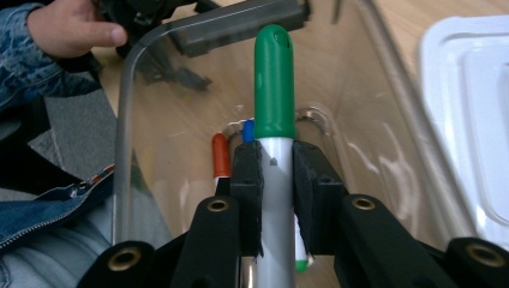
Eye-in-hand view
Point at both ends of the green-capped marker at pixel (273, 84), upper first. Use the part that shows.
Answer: (272, 24) and (275, 139)
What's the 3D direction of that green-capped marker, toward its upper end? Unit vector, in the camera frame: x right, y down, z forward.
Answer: x=-0.01, y=-0.99, z=0.16
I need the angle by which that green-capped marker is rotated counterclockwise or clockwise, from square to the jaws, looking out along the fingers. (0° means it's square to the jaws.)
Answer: CCW by 1°
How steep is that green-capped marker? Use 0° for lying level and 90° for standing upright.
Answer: 10°
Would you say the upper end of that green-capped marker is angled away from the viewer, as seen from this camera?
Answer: yes
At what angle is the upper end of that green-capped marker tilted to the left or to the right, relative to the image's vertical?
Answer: left by 1°
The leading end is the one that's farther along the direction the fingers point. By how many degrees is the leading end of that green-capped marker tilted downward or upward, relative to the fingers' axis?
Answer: up by 63°
